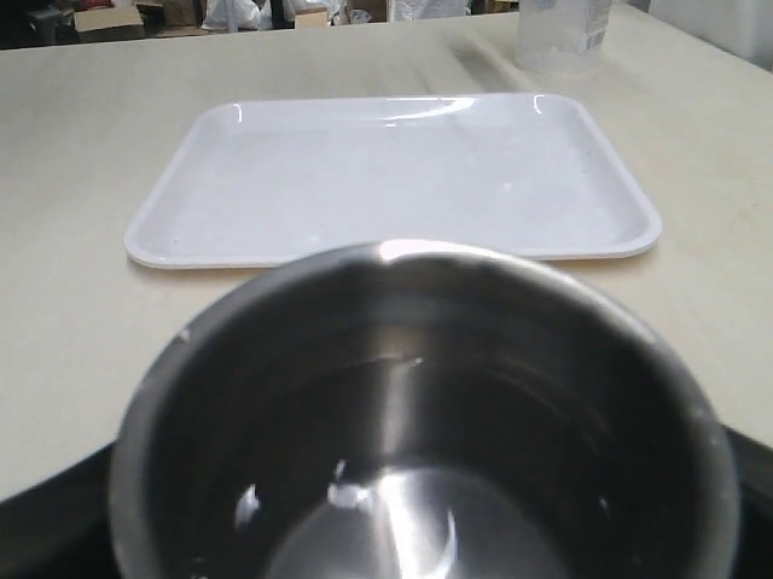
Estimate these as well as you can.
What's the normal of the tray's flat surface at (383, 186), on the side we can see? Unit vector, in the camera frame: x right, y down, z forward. [-0.01, -0.77, -0.64]
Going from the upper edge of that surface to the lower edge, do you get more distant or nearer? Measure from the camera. Nearer.
